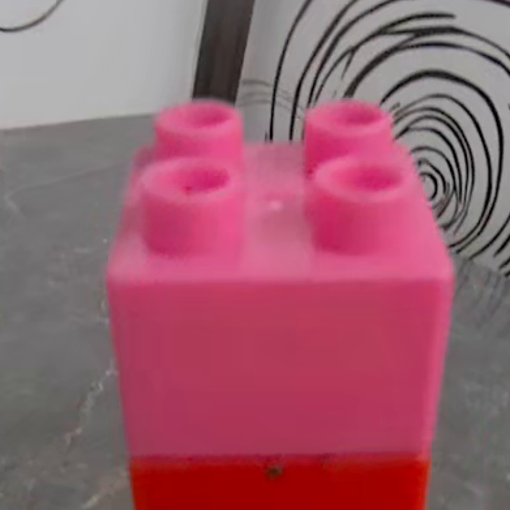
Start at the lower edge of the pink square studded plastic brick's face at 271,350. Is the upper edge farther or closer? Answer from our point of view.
closer

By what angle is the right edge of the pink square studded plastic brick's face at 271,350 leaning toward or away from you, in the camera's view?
4° toward

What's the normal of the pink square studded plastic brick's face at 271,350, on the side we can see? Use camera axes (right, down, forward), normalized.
(-0.08, 0.41, -0.91)

